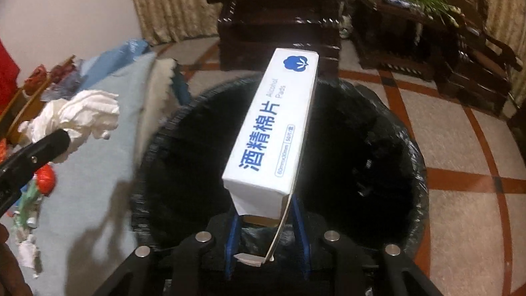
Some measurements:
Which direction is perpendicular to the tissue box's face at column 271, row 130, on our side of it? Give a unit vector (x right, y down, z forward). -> [-0.07, -0.50, -0.87]
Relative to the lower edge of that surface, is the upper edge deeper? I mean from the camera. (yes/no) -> yes
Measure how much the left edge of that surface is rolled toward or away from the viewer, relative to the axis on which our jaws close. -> away from the viewer by 3°
